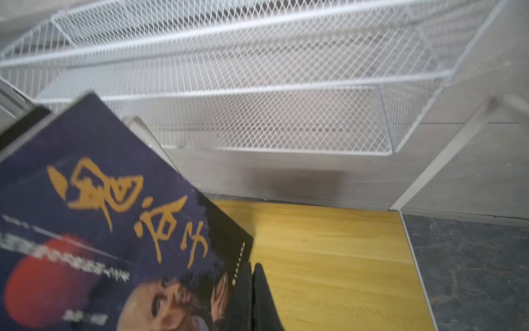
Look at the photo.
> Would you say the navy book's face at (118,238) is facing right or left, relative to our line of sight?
Right.
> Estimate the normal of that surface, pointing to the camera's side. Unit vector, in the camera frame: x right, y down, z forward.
x=0.87, y=-0.10, z=-0.49
